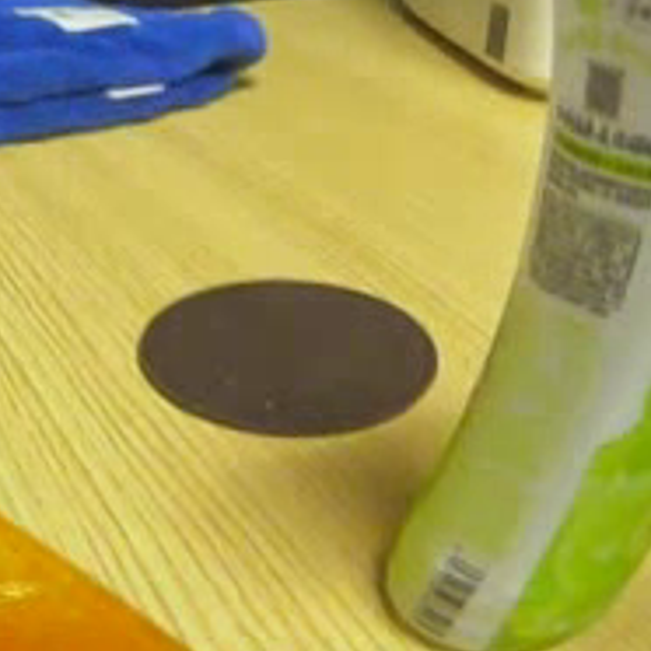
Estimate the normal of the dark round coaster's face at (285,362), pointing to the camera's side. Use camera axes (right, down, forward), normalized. (0.10, -0.84, -0.54)
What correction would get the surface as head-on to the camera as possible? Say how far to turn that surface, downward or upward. Turn it down by 55 degrees
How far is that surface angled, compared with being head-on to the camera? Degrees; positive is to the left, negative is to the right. -9
